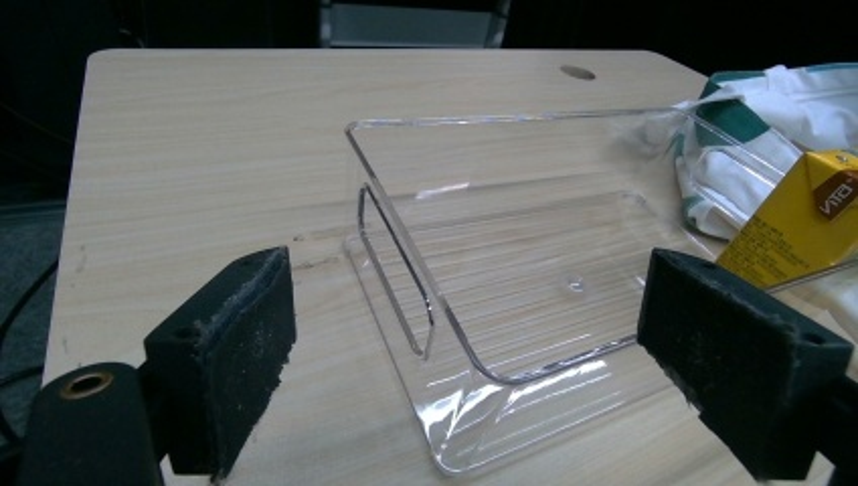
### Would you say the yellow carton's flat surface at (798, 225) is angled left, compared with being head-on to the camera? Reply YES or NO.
YES

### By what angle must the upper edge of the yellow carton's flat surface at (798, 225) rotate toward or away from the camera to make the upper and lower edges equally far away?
Turn it away from the camera by 17°.

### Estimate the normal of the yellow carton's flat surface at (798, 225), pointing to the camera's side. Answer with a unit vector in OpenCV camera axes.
x=-0.89, y=0.29, z=-0.36

